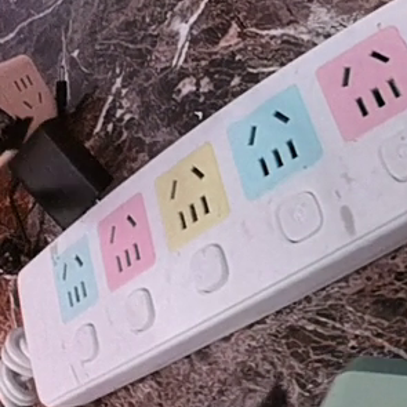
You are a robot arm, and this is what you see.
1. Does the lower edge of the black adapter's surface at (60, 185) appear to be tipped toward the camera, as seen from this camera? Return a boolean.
False
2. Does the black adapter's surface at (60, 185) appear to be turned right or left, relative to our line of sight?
Left
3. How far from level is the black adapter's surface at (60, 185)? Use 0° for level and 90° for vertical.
34°
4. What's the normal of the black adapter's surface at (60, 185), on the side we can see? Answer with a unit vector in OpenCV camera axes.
x=-0.31, y=0.22, z=-0.92
